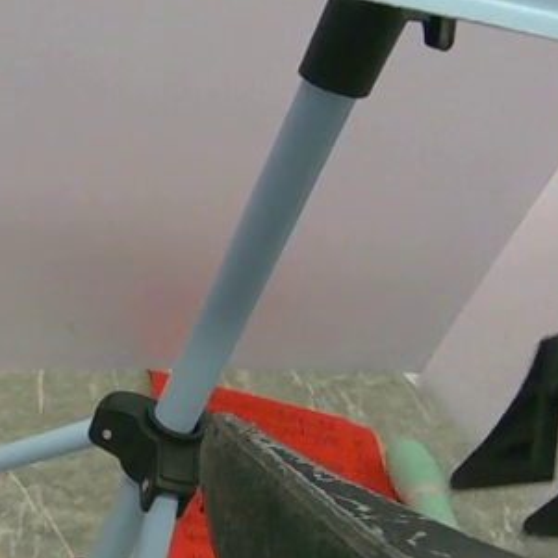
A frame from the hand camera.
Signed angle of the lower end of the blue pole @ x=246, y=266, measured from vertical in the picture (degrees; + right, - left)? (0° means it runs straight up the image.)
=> -25
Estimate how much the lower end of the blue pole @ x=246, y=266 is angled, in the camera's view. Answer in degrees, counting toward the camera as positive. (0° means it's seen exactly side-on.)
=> -26
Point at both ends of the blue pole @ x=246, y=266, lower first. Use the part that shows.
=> x=169, y=428 and x=328, y=90
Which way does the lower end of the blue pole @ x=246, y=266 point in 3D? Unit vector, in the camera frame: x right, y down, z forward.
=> [-0.39, 0.82, 0.41]
